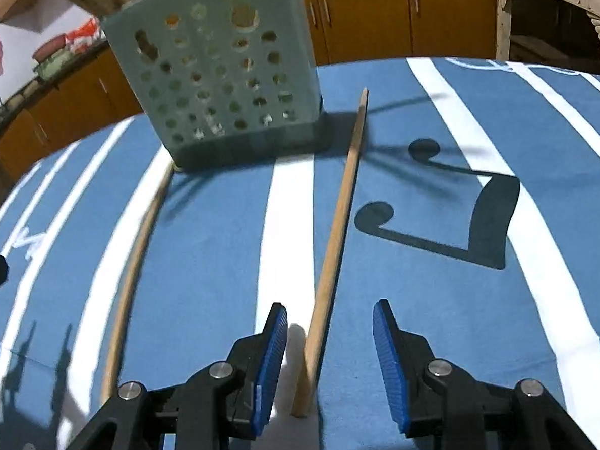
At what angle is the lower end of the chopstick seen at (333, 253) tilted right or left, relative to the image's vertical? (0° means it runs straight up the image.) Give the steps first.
Ends: lower (299, 417); upper (366, 89)
Result: Left by 12 degrees
